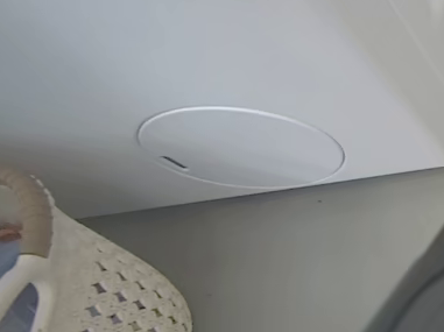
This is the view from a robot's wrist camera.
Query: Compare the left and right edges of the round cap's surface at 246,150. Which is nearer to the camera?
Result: Right
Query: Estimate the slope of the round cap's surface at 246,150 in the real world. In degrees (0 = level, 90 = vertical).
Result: 90°
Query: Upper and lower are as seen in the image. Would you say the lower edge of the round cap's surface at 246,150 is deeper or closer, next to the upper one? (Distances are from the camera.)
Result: Deeper
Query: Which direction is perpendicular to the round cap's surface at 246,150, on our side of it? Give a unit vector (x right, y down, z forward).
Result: [-0.18, 0.90, -0.40]
